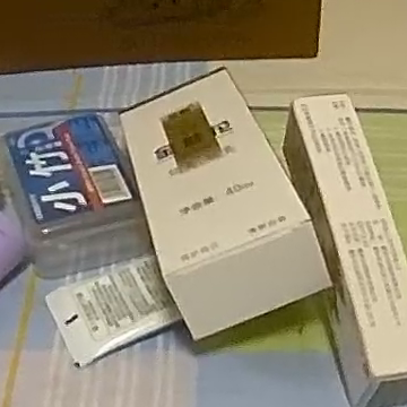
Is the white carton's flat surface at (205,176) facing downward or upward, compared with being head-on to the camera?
Upward.
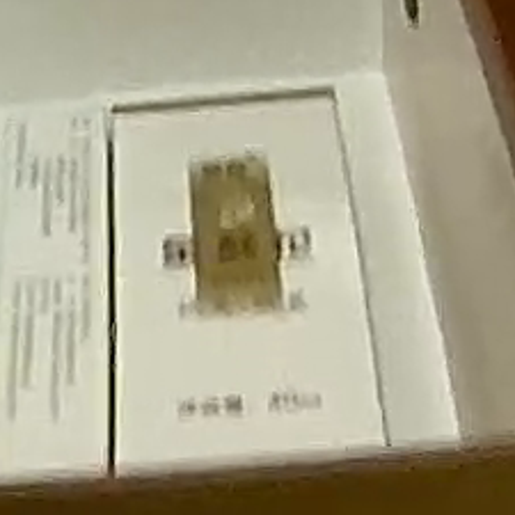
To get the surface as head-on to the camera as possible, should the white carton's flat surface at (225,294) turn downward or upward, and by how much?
Turn it downward by 45 degrees.
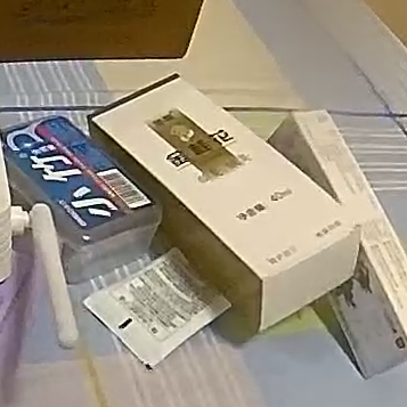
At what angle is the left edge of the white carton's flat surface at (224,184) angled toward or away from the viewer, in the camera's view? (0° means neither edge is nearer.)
0 degrees.
